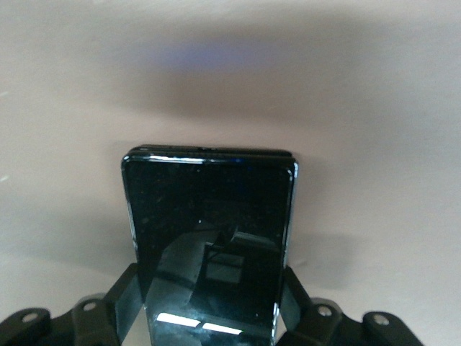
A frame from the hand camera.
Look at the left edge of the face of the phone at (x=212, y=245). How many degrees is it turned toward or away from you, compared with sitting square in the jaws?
away by 6°
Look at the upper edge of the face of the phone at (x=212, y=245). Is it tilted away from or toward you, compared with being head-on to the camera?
toward
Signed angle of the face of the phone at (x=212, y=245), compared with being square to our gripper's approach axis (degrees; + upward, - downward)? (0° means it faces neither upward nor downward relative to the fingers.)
-16
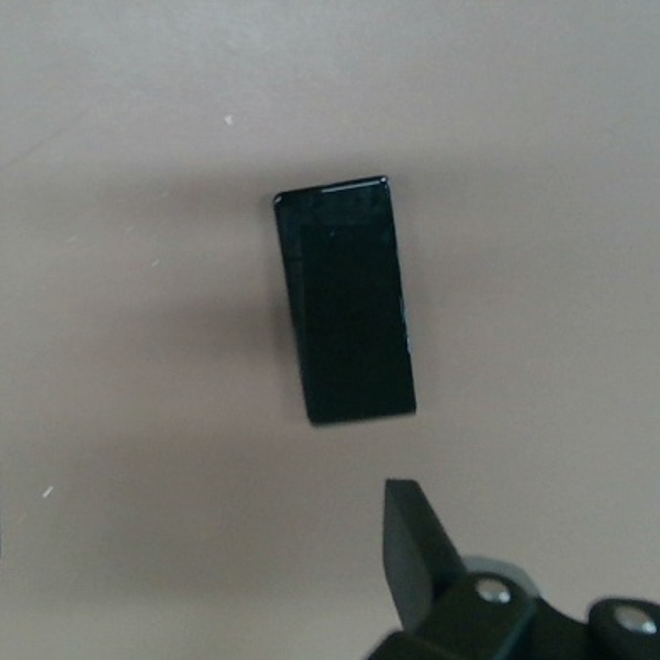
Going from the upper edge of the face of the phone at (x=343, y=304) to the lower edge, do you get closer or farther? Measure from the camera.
farther
